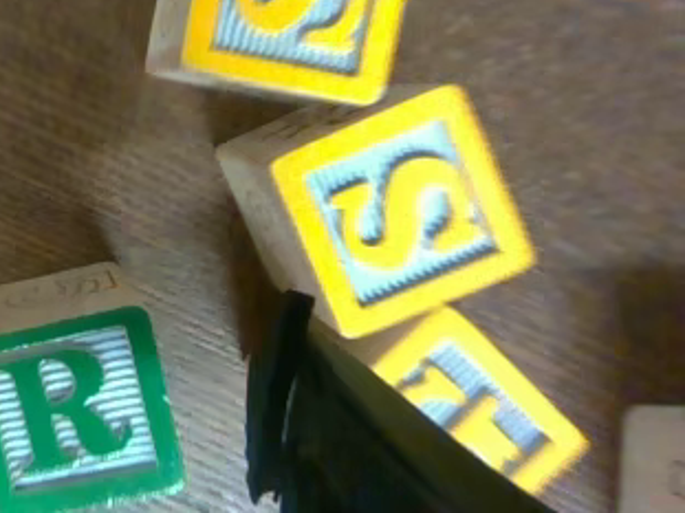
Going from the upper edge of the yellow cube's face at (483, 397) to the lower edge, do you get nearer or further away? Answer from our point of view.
Further away.
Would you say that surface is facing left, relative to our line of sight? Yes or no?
No.
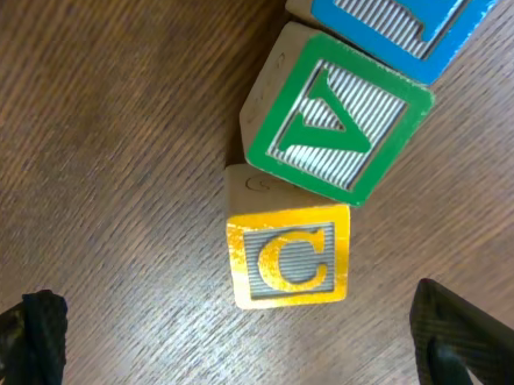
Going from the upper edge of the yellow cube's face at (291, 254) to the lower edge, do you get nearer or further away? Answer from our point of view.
Further away.
